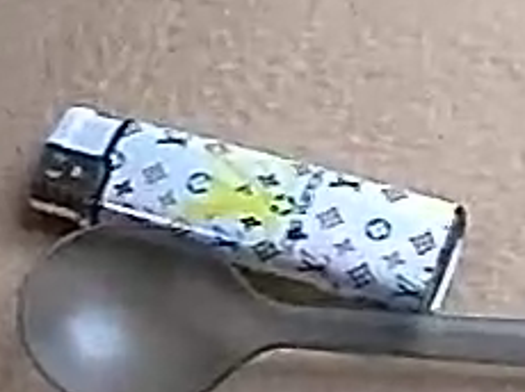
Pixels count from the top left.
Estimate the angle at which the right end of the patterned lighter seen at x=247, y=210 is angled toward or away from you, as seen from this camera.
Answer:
toward me by 21°
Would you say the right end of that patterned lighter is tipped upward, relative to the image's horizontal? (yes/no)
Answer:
no
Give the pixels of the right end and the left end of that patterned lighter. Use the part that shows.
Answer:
x=455, y=269 and x=39, y=152
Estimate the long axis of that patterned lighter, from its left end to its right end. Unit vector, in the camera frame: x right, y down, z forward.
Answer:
(0.91, 0.25, -0.34)
